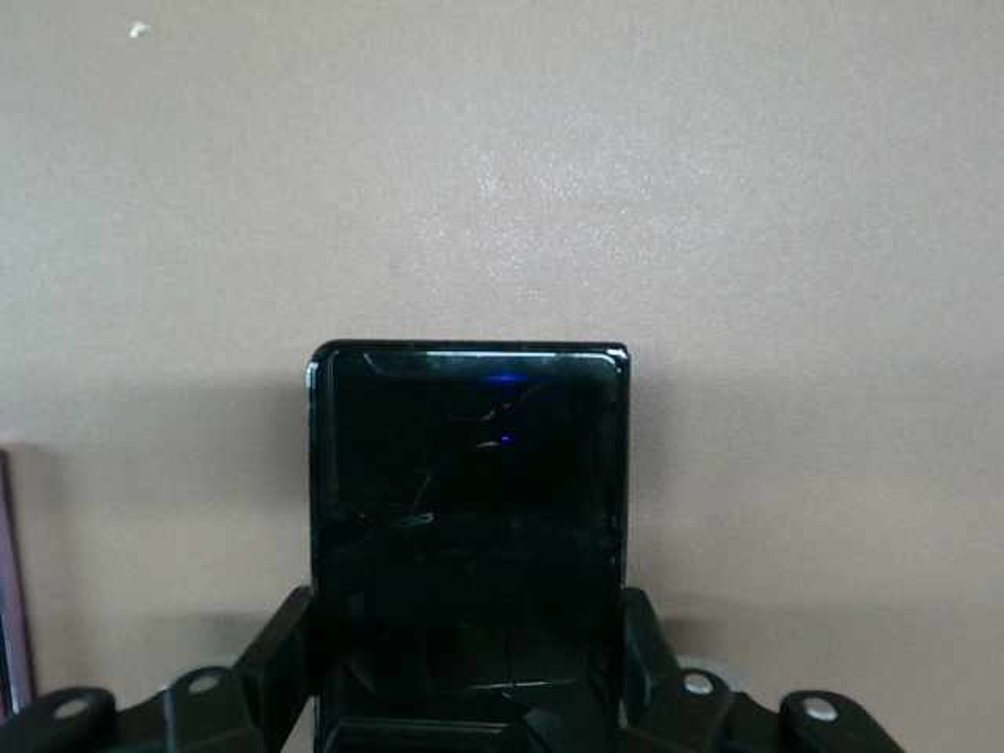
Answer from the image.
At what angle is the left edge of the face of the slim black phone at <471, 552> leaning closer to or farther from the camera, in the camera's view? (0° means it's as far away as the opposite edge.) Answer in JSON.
{"direction": "farther", "degrees": 3}
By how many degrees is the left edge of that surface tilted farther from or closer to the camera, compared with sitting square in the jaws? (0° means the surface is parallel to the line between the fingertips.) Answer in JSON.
{"direction": "none", "degrees": 0}
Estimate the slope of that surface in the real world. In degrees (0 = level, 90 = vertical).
2 deg.
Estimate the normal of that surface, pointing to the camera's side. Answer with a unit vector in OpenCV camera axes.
(-0.01, 0.05, -1.00)
